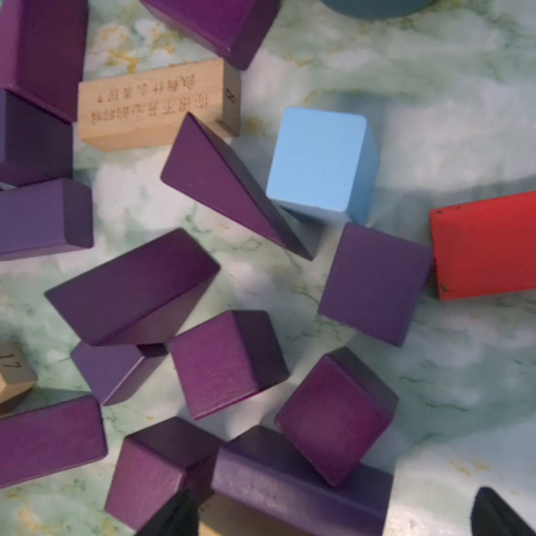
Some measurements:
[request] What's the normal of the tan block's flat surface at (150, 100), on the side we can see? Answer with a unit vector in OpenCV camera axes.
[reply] (-0.37, -0.08, -0.93)
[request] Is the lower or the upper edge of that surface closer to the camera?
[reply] lower
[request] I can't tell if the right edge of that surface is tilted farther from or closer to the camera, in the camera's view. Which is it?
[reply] closer
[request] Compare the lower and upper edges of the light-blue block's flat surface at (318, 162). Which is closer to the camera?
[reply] lower
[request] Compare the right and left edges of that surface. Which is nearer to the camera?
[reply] right
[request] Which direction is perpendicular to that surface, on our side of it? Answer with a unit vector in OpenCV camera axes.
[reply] (-0.36, -0.08, -0.93)
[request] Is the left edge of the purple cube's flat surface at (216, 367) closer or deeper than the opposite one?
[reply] deeper
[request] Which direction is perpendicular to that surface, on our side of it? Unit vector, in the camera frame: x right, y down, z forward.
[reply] (-0.36, -0.13, -0.92)
